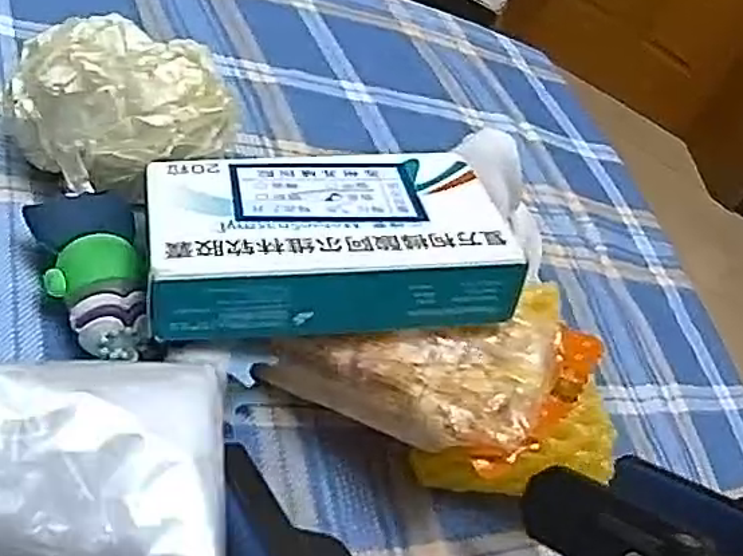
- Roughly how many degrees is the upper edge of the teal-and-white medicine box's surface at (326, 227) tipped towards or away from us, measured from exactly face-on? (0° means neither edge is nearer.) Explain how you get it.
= Normal (right, down, forward): [0.14, -0.79, -0.60]
Result: away by 56 degrees
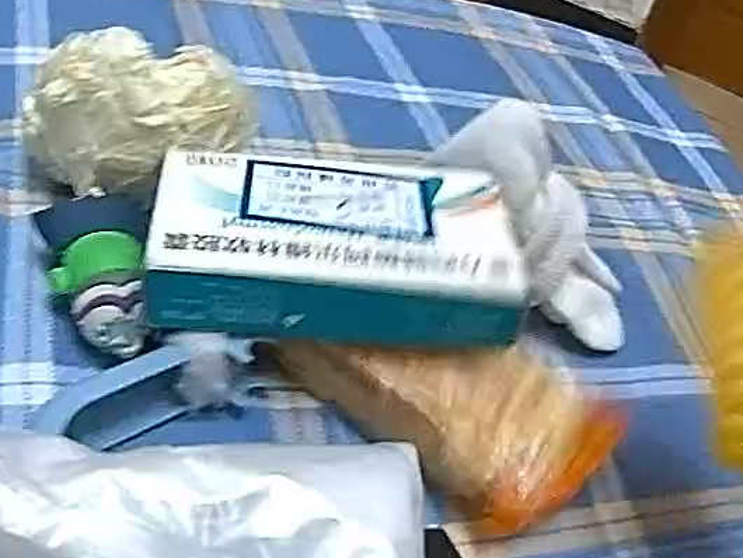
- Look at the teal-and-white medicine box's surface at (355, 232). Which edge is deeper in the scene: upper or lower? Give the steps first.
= Normal (right, down, forward): [0.21, -0.63, -0.75]
Result: upper
